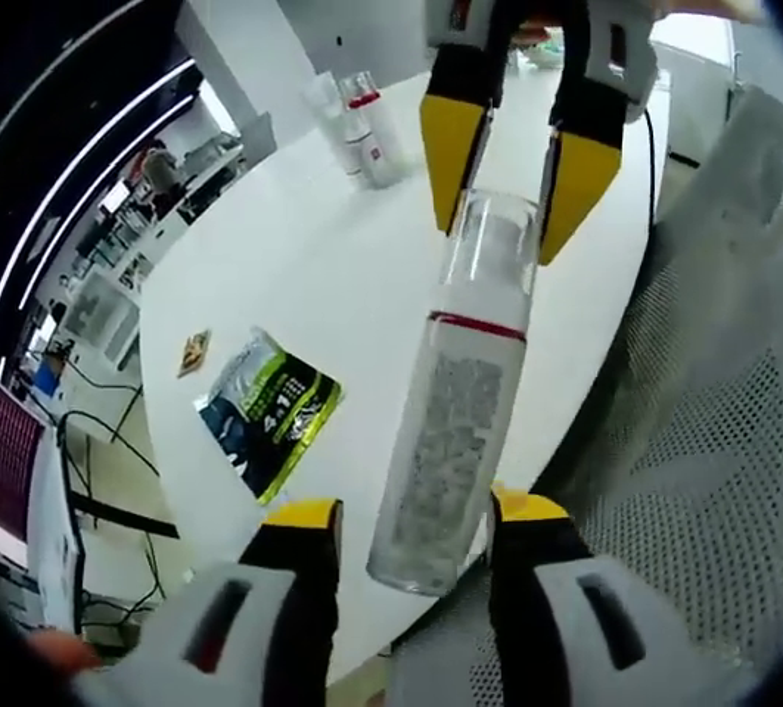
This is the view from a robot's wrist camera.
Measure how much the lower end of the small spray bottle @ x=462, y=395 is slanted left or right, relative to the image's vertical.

left by 12°

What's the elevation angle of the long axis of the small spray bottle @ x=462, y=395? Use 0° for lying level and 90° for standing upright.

21°

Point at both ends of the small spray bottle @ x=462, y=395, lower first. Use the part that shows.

x=412, y=592 and x=496, y=193

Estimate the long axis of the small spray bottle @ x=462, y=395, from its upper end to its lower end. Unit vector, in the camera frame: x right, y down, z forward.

[-0.21, 0.98, -0.06]

